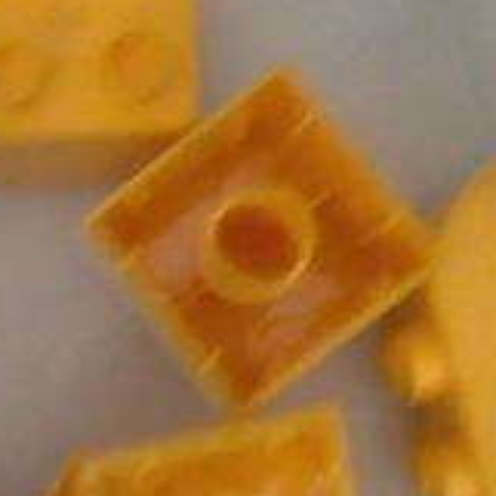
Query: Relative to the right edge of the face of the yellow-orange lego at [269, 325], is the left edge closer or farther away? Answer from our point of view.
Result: Closer
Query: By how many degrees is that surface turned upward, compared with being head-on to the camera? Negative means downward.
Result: 0
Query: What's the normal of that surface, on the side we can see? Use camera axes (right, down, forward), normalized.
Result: [0.15, -0.06, -0.99]
